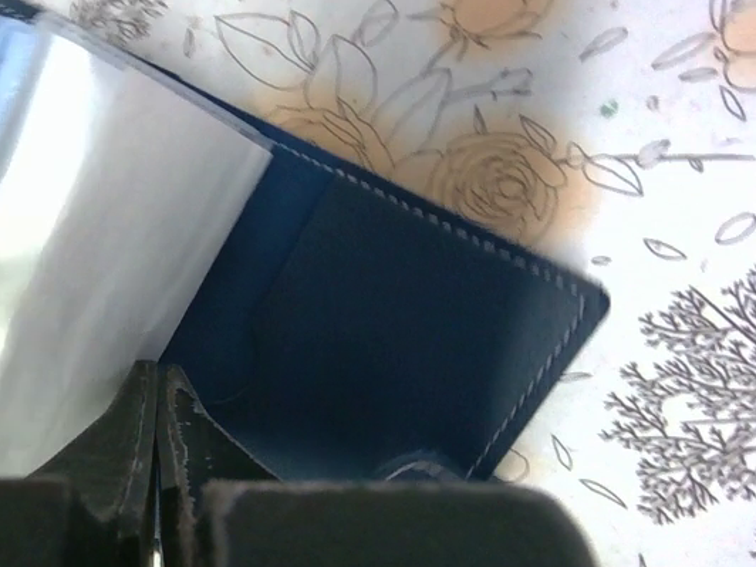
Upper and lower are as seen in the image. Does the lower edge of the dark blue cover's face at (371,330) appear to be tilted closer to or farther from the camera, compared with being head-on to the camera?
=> Farther from the camera.
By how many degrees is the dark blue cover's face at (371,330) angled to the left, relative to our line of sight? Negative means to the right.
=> -2
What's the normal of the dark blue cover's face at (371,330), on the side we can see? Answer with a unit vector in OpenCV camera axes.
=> [0.04, 0.10, -0.99]
